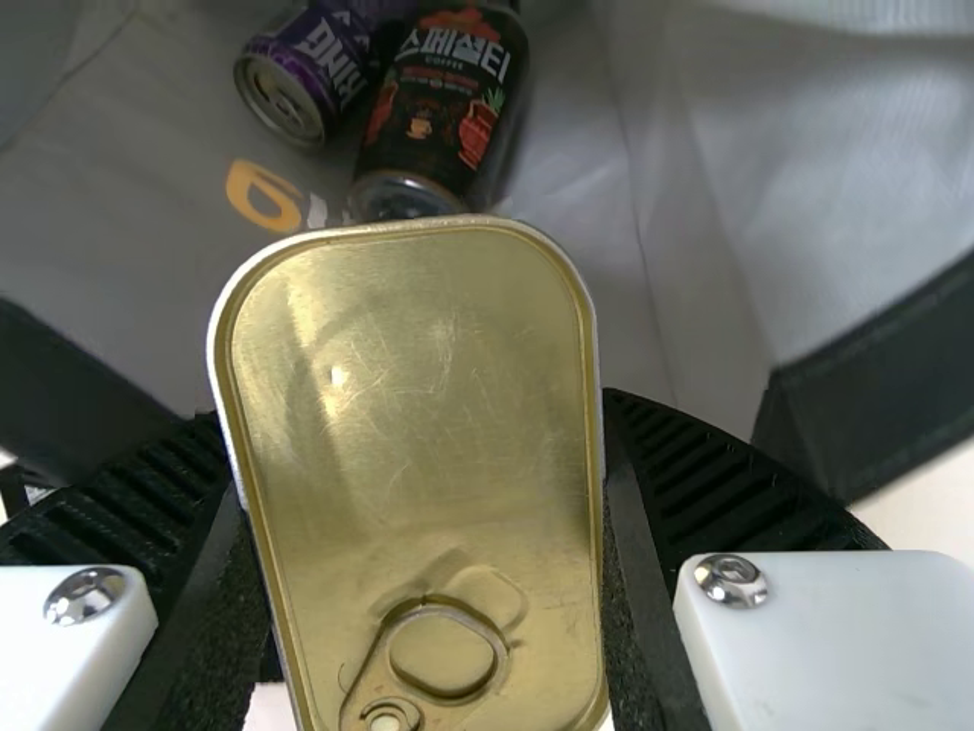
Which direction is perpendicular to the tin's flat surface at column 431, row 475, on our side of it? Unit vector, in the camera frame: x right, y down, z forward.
(0.12, 0.14, -0.98)
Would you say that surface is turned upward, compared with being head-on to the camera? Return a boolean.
false
